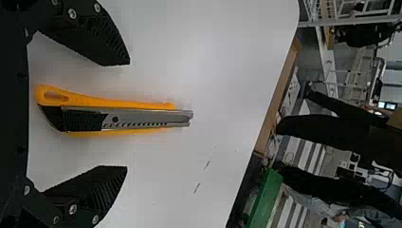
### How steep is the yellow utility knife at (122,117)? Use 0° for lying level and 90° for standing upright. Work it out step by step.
Ends: left (32,114); right (192,119)
Axis, right to left (right, down, forward): x=-0.64, y=-0.04, z=-0.77
Up: x=0.73, y=0.19, z=-0.65
Result: 2 deg

